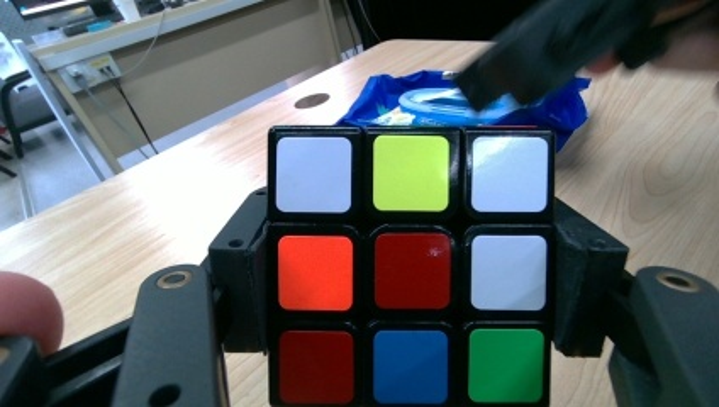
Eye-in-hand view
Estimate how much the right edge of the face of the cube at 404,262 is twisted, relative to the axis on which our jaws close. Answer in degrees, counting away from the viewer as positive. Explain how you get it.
Normal (right, down, forward): x=-0.05, y=-0.02, z=-1.00
Line between the fingertips: x=1.00, y=0.00, z=0.00
Result: -3
